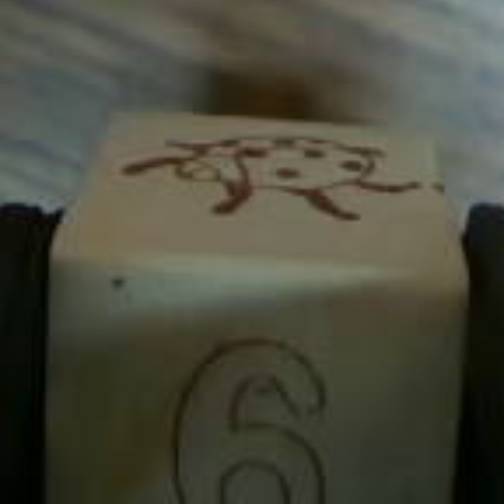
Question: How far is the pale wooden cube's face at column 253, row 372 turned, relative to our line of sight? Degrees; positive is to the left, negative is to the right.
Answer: 1

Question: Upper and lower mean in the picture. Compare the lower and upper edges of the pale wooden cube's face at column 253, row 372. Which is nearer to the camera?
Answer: Upper

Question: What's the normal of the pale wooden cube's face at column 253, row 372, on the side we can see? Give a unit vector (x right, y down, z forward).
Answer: (-0.02, 0.37, -0.93)

